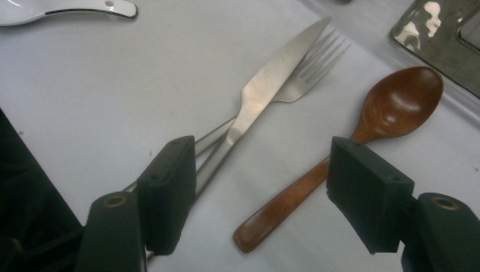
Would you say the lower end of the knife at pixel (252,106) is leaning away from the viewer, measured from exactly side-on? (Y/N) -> N
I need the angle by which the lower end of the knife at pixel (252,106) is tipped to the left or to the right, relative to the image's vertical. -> To the left by 35°
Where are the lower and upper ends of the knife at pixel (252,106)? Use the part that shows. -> (192,192) and (319,11)
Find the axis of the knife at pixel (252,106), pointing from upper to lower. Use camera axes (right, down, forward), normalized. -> x=-0.56, y=0.81, z=-0.19
